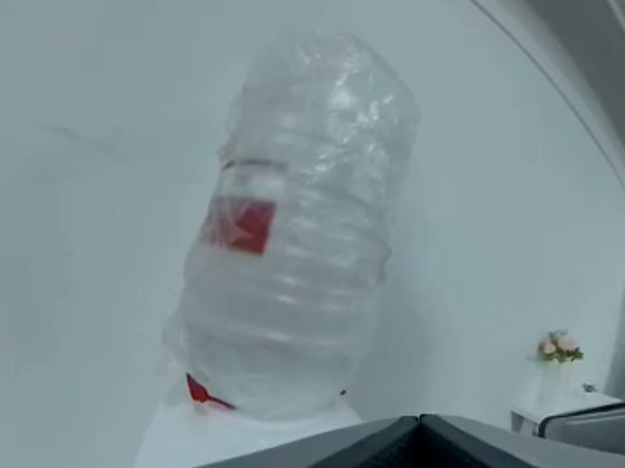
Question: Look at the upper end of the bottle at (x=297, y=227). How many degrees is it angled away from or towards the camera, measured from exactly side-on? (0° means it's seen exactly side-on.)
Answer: 6° away from the camera

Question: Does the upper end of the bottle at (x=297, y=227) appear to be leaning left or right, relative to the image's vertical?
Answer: right

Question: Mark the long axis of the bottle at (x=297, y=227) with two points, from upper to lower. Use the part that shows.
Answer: (x=360, y=40) and (x=264, y=418)

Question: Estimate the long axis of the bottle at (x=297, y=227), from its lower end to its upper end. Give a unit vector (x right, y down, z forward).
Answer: [0.24, -0.97, 0.05]

